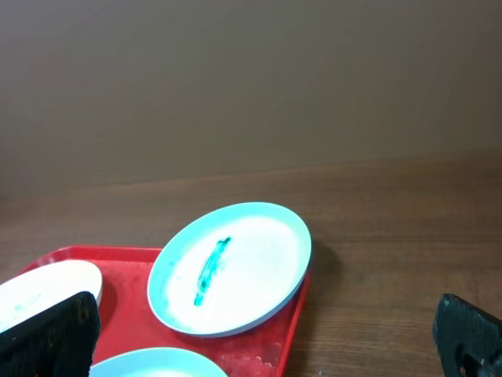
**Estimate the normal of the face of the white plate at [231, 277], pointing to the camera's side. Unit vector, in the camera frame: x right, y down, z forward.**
x=-0.27, y=-0.80, z=-0.54

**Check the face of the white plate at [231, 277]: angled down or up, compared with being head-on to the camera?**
up

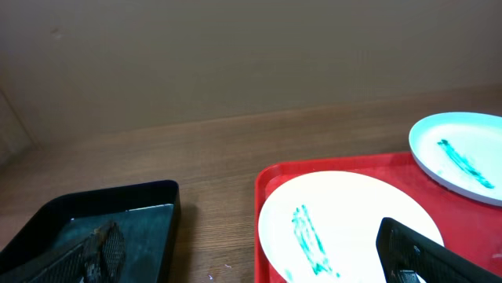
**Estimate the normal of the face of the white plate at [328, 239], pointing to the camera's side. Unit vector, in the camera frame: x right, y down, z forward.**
x=-0.10, y=-0.85, z=-0.52

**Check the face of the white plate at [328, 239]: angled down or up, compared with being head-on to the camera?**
up

